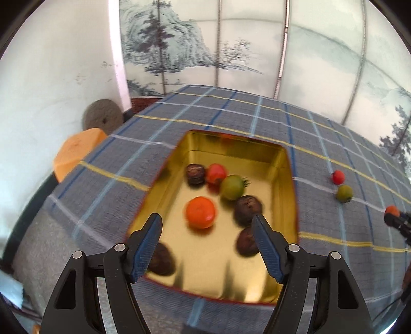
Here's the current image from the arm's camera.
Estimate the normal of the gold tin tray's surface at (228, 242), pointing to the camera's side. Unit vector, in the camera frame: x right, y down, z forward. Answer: (0.02, -0.71, -0.71)
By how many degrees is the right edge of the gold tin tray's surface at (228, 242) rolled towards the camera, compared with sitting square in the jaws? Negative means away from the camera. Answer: 0
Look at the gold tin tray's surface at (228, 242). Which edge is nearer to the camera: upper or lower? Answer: The lower edge
